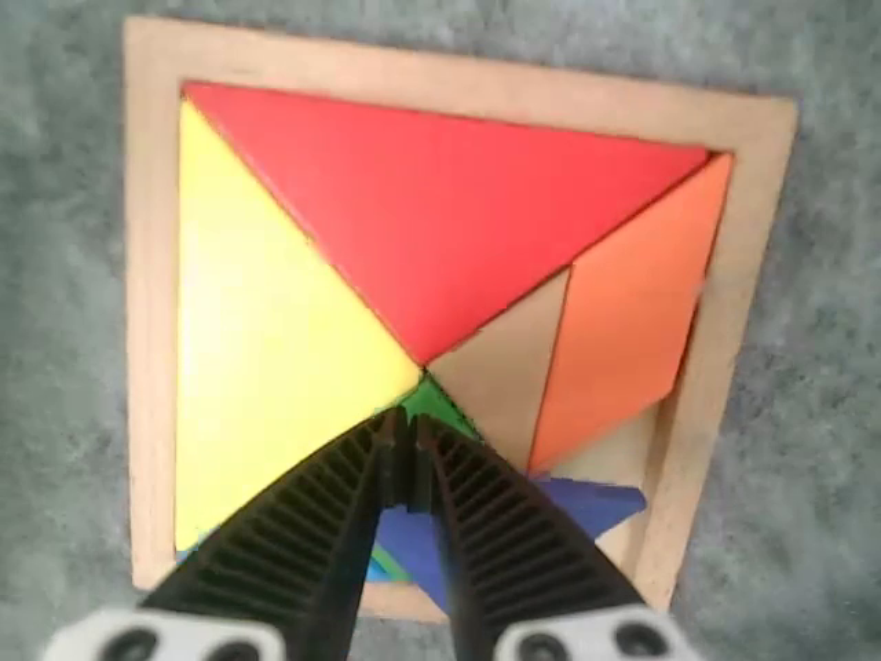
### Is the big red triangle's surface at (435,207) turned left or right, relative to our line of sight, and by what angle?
2 degrees left.

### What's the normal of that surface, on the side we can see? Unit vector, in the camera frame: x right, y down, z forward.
(-0.02, 0.27, -0.96)

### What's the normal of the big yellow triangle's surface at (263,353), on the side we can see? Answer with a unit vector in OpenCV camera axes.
(-0.04, 0.27, -0.96)

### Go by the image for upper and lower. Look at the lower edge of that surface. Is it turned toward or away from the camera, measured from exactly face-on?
Away from the camera.

